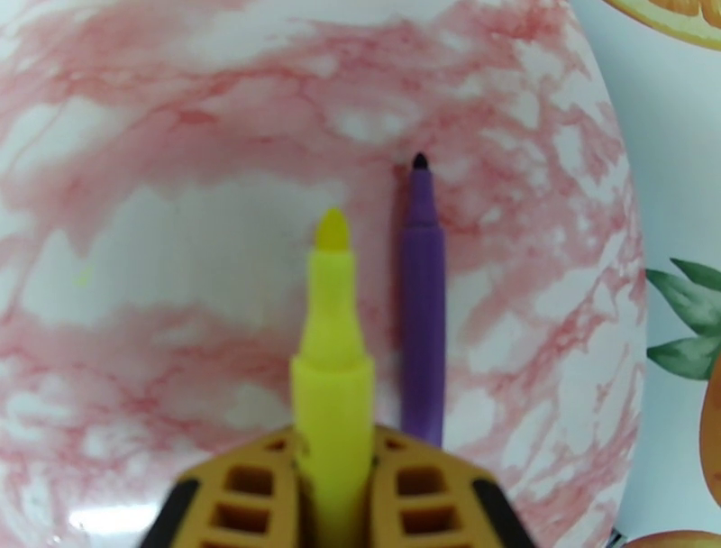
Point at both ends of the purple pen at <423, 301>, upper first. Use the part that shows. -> <418, 153> and <419, 446>
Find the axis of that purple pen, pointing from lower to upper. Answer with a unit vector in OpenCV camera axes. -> [-0.01, -1.00, 0.02]
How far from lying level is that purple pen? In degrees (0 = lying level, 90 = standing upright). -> 2°.
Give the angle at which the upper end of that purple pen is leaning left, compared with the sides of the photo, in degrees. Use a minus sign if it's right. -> 0
